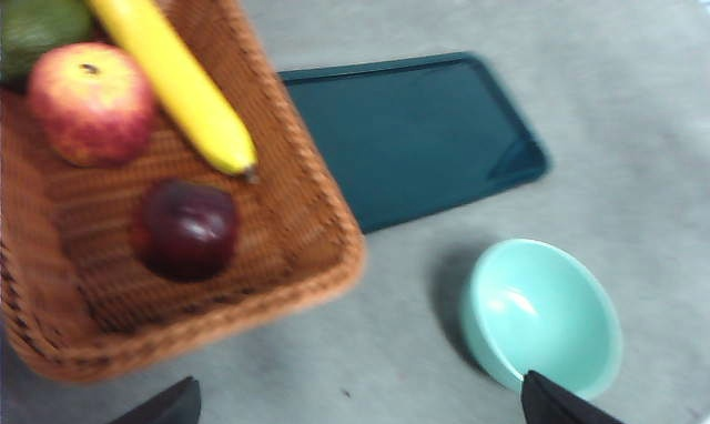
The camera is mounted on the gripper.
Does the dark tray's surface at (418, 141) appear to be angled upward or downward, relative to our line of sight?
upward

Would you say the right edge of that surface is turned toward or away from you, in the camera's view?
away from me

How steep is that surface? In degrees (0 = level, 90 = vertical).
0 degrees

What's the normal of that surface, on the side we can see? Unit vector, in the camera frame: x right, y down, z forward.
(0.33, -0.51, -0.80)

